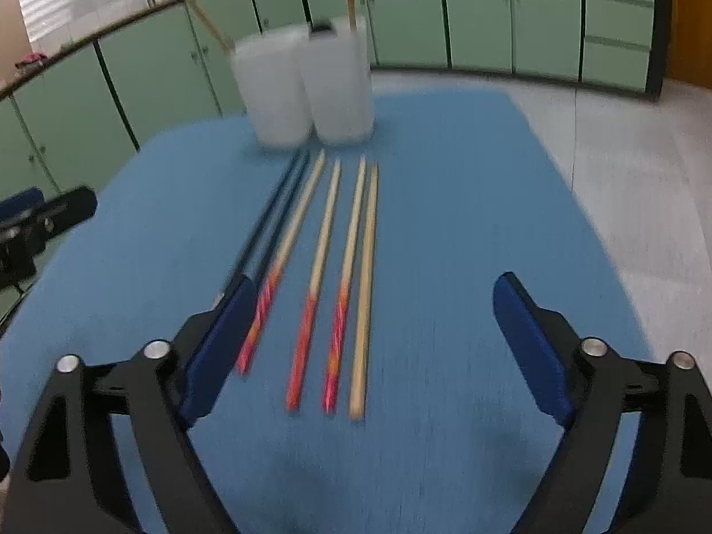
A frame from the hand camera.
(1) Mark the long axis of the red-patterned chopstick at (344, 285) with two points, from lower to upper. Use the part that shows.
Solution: (326, 413) and (364, 157)
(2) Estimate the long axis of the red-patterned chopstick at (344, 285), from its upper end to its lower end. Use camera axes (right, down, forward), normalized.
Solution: (-0.10, 0.77, -0.63)
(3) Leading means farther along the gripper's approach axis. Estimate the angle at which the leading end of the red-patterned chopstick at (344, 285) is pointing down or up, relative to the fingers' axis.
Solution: up by 22°
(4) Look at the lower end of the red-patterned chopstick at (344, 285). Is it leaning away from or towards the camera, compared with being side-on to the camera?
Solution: towards
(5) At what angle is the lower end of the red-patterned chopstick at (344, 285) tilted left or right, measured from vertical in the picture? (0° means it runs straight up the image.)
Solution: left by 8°
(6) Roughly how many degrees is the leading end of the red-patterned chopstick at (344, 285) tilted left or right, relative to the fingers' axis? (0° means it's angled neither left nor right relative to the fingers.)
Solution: right by 4°
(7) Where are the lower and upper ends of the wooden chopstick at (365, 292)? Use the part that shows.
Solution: (356, 420) and (374, 163)
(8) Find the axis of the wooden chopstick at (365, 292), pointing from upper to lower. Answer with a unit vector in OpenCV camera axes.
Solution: (-0.08, 0.76, -0.64)
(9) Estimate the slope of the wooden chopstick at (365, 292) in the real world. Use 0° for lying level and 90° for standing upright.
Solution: 0°
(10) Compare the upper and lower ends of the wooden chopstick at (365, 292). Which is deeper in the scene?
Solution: upper
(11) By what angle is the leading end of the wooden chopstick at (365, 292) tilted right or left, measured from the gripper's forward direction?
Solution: right by 3°
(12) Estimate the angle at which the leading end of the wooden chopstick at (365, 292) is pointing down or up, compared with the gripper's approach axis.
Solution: up by 21°
